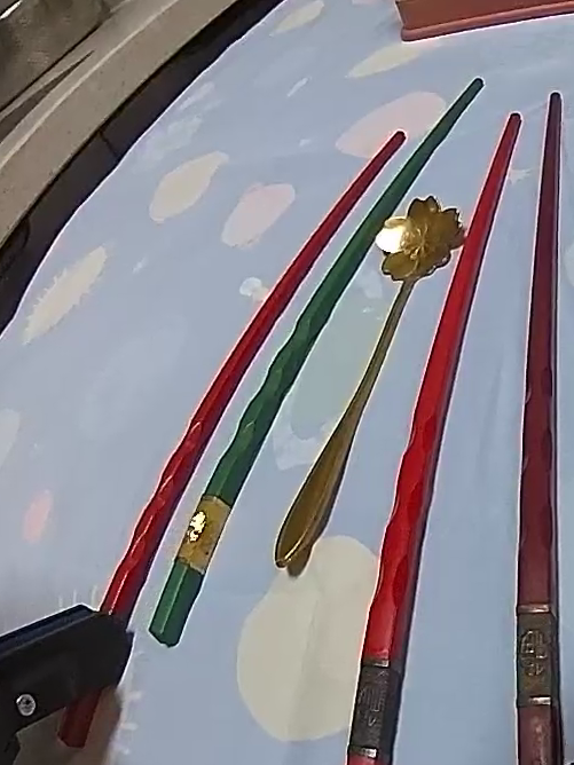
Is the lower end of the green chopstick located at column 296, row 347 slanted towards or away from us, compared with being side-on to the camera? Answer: Towards
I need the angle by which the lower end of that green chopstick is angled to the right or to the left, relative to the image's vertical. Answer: 30 degrees left
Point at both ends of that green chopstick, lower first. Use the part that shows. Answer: column 160, row 643 and column 481, row 79
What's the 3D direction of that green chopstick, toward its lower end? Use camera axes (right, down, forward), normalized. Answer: x=-0.43, y=0.80, z=-0.42
